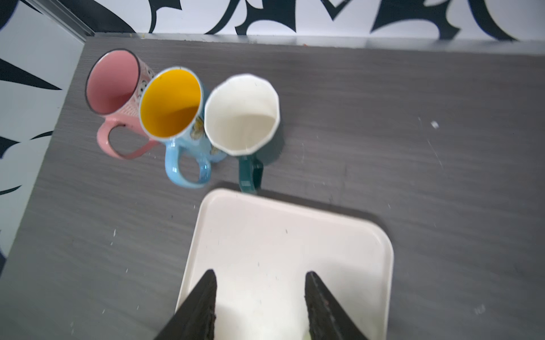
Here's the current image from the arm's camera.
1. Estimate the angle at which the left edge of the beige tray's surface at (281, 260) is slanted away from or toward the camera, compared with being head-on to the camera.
away by 7 deg
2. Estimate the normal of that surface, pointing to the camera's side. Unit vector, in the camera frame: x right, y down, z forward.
[-0.16, -0.19, -0.97]
